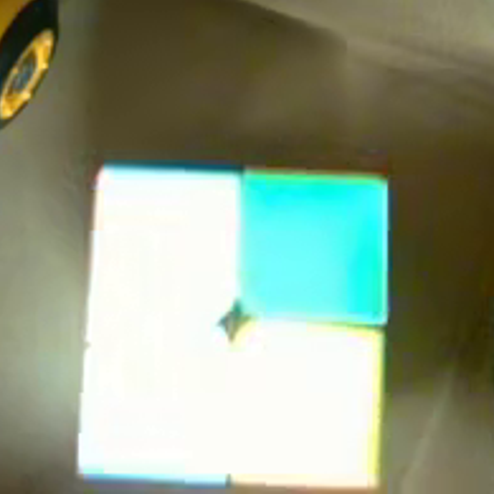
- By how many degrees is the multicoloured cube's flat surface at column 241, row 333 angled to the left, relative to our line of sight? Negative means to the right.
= 0
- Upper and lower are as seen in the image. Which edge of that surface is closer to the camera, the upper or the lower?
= Upper
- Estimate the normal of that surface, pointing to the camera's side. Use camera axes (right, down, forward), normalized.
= (0.00, 0.10, -0.99)
